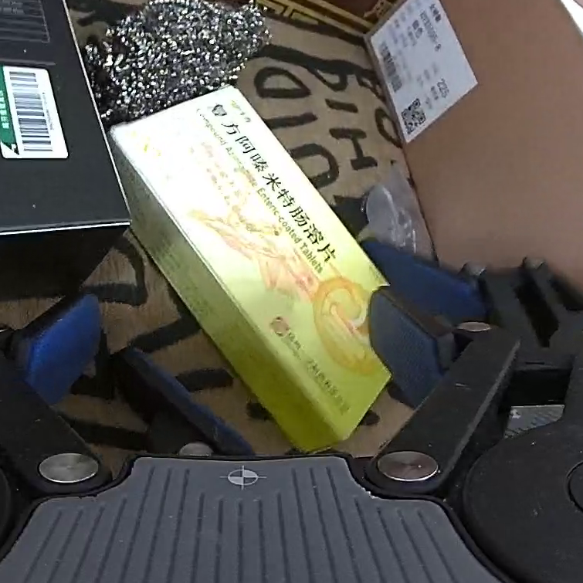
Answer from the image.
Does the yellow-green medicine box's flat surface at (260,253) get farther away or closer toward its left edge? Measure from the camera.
Closer.

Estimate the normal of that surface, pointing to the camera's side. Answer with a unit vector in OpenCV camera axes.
(0.58, -0.37, -0.73)

